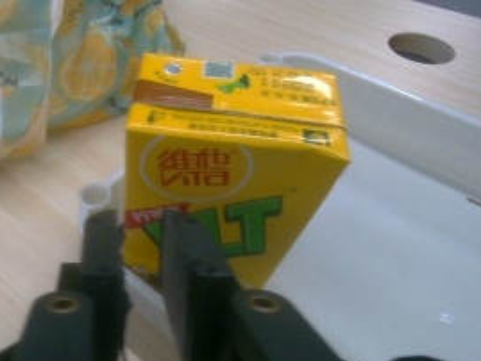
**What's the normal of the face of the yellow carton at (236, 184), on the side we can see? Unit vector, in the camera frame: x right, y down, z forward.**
(0.04, 0.71, -0.70)

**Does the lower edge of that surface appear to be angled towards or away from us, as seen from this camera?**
Away

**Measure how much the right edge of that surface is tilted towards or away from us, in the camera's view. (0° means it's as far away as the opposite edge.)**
Away by 3 degrees

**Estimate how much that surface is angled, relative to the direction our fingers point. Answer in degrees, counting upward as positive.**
-33

